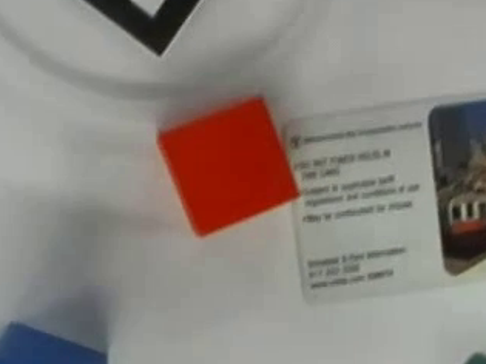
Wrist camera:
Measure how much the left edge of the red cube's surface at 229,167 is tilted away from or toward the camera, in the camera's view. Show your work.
Normal (right, down, forward): (0.06, 0.05, -1.00)
Result: 3° toward the camera

